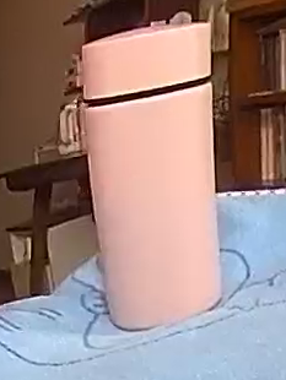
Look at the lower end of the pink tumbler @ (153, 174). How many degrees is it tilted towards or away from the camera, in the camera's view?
Away by 15°.
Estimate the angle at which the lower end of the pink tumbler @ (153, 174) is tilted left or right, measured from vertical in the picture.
Right by 5°.
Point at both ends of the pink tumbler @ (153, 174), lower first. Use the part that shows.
(172, 322) and (144, 27)
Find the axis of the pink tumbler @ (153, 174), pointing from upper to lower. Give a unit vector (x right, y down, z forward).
[0.17, 0.95, 0.26]
